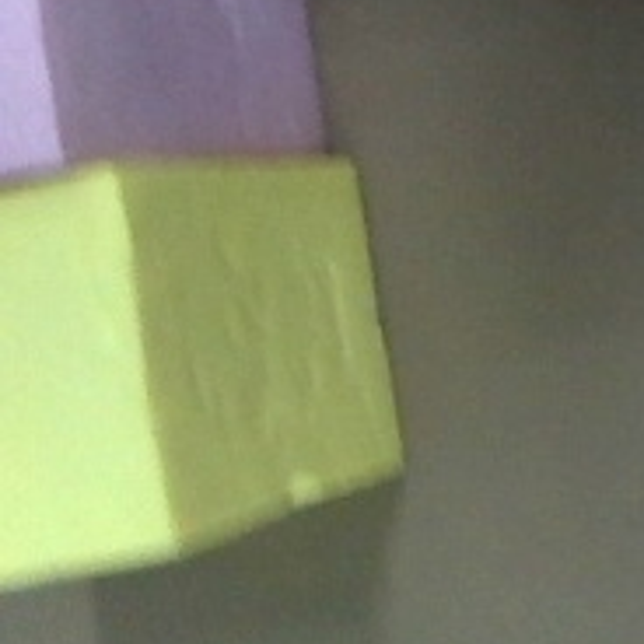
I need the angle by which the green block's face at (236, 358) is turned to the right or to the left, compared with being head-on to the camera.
49 degrees right
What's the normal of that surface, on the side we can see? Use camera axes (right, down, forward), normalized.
x=0.77, y=-0.14, z=-0.62
